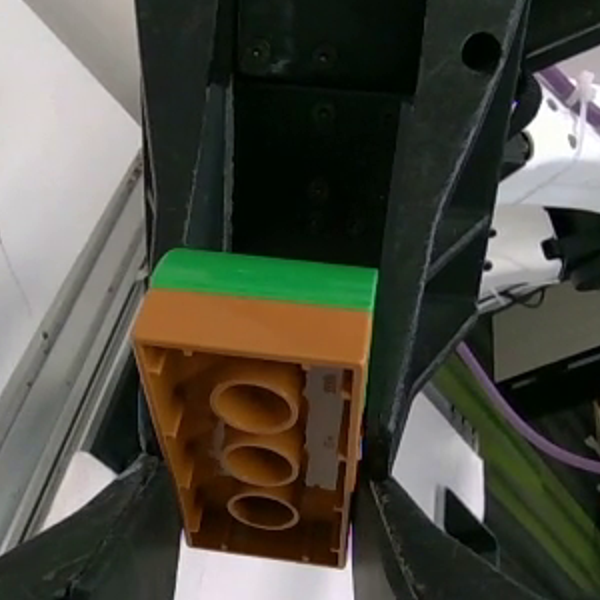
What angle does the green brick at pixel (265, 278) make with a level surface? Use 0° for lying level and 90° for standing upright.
49 deg
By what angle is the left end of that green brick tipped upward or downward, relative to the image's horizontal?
7 deg up
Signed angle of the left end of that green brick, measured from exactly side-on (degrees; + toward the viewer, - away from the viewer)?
-6
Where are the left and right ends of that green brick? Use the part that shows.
(154, 265) and (375, 291)
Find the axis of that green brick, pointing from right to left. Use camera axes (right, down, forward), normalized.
[-0.99, -0.12, 0.06]
